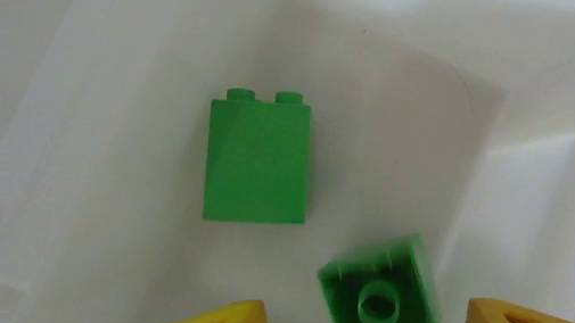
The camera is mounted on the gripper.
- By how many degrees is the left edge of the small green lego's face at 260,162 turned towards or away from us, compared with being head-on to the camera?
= away by 7 degrees
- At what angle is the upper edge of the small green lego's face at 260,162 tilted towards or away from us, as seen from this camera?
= away by 5 degrees
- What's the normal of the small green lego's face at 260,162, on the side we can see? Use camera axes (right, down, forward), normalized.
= [-0.07, -0.09, -0.99]
